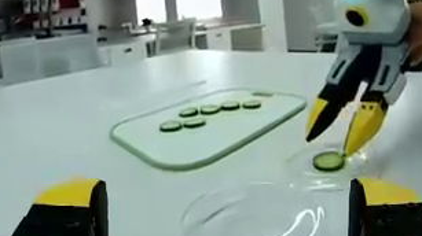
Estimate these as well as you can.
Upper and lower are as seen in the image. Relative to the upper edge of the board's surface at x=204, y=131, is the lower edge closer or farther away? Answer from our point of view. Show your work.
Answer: Normal (right, down, forward): x=-0.10, y=-0.94, z=-0.34
Result: Closer.
